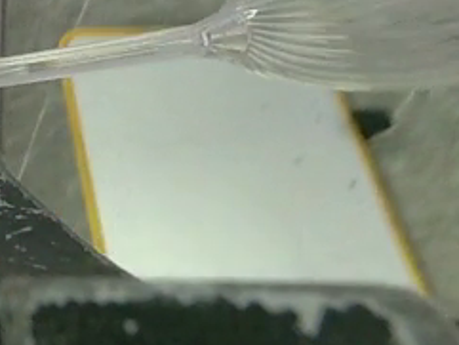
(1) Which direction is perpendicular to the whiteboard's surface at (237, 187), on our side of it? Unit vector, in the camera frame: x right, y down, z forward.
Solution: x=0.41, y=-0.41, z=-0.81
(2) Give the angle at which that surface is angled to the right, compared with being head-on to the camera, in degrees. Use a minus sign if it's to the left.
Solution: 27
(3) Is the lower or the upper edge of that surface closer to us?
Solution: lower
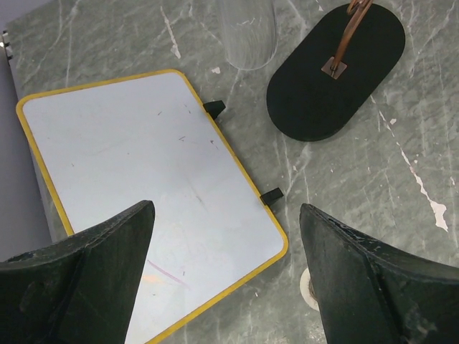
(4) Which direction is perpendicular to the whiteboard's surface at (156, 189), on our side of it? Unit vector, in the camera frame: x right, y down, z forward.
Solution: x=0.34, y=-0.45, z=-0.83
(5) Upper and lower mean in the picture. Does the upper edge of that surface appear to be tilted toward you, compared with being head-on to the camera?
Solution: no
